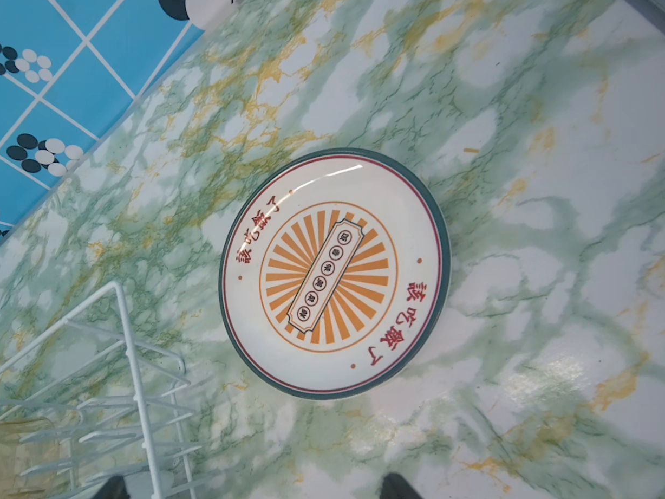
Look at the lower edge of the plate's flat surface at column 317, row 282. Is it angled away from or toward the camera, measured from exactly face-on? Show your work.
Normal (right, down, forward): [-0.31, -0.29, -0.91]
Result: Toward the camera.

